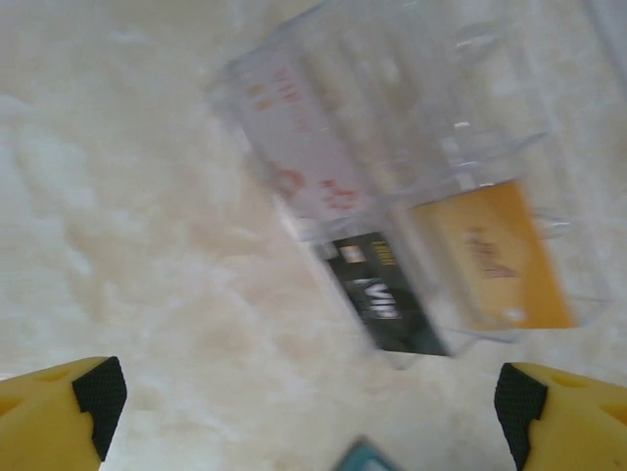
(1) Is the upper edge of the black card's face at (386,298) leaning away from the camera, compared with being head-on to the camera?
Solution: No.
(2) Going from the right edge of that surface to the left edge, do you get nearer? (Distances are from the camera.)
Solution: No.
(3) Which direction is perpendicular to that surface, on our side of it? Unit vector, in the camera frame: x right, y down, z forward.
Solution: (-0.54, 0.51, -0.67)
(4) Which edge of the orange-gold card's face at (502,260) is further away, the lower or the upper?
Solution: The lower edge.
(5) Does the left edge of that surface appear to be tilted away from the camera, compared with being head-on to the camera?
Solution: Yes.
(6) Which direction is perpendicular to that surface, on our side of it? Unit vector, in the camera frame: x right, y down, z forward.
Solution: (-0.52, 0.51, -0.68)
